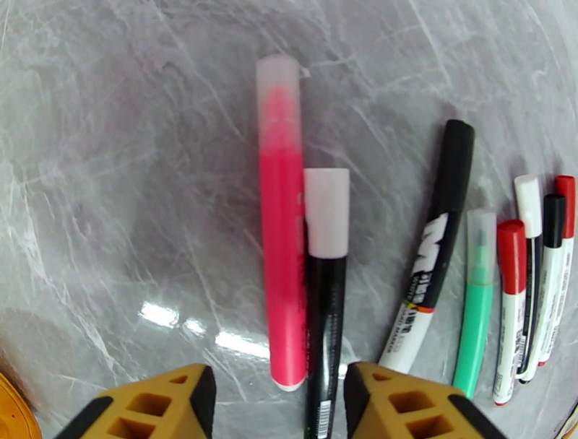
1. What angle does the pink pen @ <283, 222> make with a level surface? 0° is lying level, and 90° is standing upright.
4 deg.
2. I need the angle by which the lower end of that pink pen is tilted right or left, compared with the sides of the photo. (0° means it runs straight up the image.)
Right by 2 deg.
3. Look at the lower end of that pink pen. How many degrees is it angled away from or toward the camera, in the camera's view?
Away by 9 deg.
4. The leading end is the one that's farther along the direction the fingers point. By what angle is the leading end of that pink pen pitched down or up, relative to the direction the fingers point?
Up by 70 deg.
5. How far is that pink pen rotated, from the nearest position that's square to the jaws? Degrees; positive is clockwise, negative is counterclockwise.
-2
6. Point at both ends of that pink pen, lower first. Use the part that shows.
<289, 390> and <277, 55>
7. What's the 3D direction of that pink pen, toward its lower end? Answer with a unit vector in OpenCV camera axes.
x=0.03, y=0.99, z=0.11
